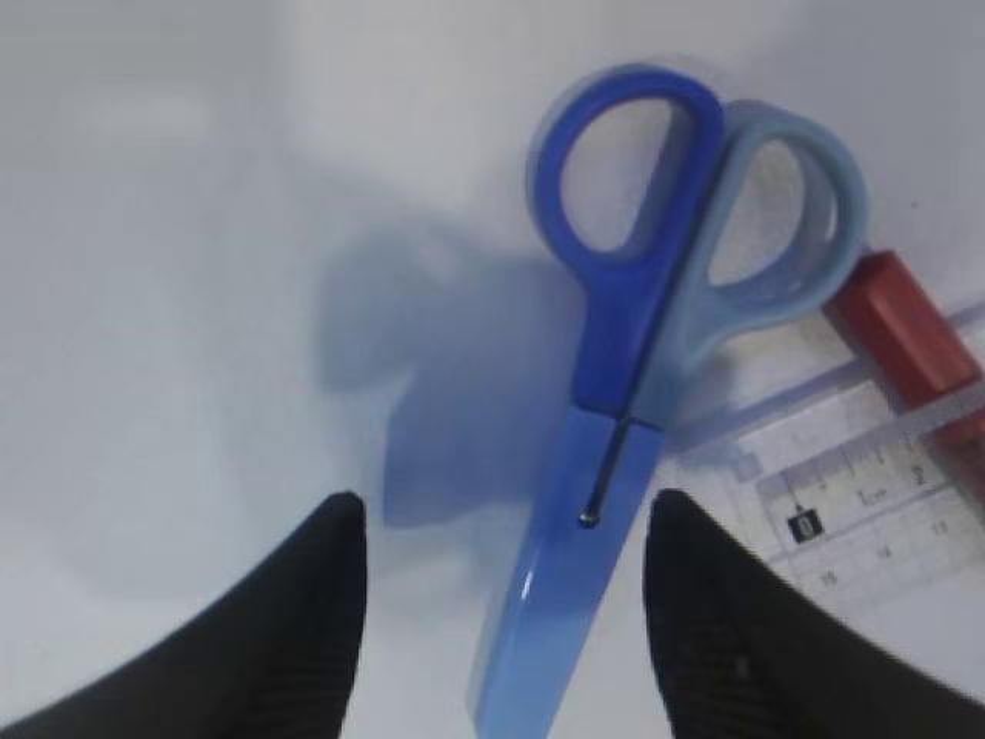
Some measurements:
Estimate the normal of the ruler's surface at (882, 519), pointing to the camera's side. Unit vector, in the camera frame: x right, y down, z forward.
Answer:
[0.14, 0.52, -0.85]
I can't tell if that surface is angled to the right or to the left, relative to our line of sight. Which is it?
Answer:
right
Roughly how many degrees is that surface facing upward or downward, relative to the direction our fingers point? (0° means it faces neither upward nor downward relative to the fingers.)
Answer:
8 degrees down
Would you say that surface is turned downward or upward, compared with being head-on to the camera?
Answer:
down
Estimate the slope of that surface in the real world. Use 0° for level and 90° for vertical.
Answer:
18 degrees
